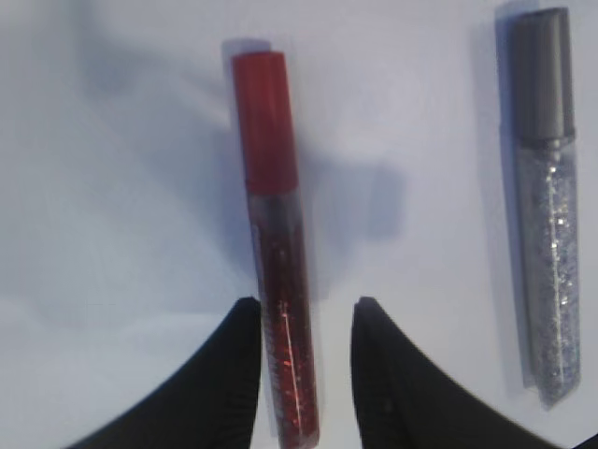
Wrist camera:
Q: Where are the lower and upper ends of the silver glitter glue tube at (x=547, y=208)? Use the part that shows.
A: (x=558, y=407) and (x=536, y=11)
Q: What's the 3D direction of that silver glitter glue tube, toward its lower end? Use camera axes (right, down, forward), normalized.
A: x=0.26, y=0.87, z=0.43
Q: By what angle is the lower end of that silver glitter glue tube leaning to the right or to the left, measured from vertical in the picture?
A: 3 degrees right
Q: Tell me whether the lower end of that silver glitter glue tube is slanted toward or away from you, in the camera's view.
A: away
